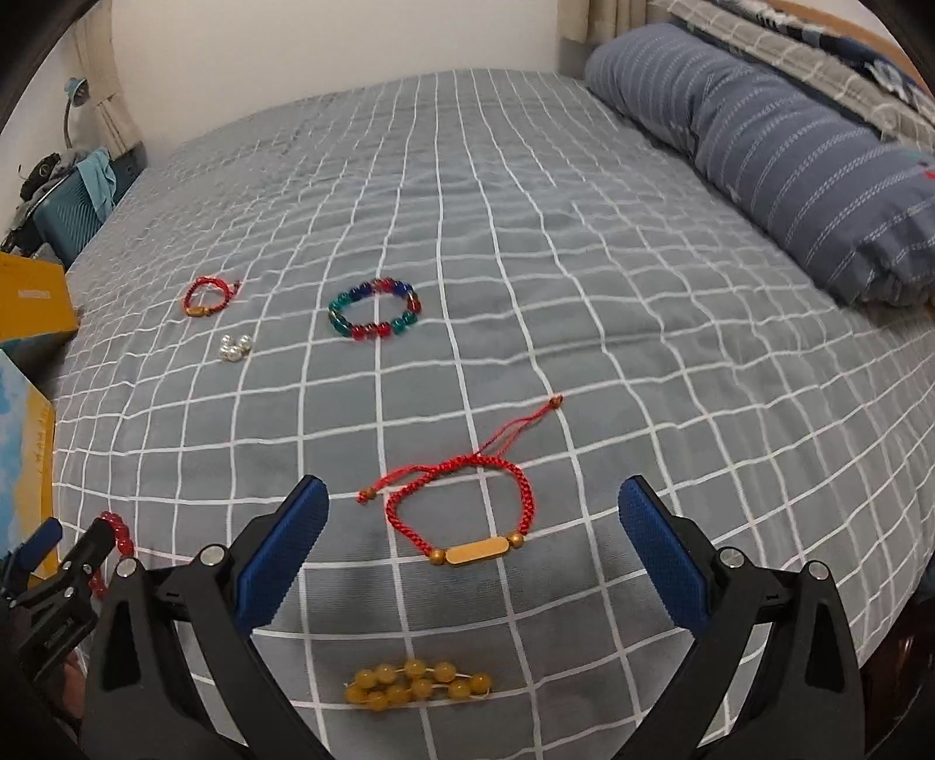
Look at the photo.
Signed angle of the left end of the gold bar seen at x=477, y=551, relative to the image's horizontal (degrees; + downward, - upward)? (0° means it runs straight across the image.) 13
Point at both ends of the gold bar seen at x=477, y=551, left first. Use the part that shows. x=445, y=558 and x=509, y=543
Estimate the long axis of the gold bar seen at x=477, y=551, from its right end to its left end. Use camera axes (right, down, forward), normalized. (-0.97, 0.19, -0.13)
